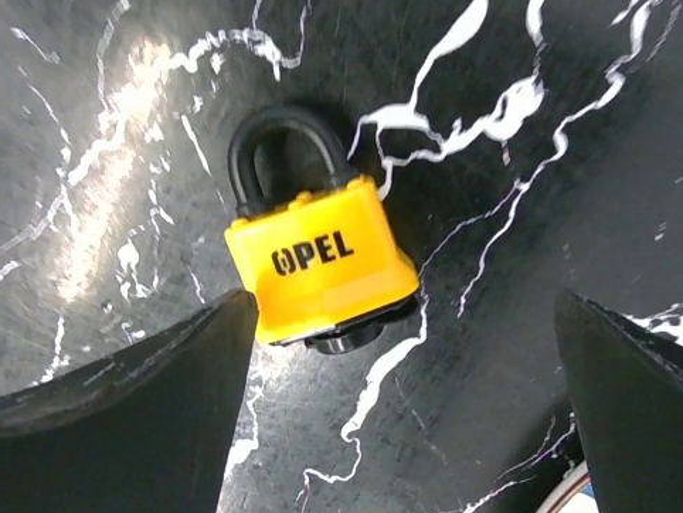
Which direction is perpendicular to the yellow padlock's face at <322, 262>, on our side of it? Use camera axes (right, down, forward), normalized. (-0.04, 0.12, -0.99)
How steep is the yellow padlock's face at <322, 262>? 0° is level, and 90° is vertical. 14 degrees
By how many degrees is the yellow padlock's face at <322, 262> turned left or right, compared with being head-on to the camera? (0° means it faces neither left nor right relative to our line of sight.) 4 degrees left
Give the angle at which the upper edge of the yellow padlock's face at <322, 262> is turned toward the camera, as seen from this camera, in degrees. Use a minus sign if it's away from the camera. 8
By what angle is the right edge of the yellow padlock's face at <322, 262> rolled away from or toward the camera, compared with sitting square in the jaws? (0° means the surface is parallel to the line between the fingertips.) 5 degrees away from the camera
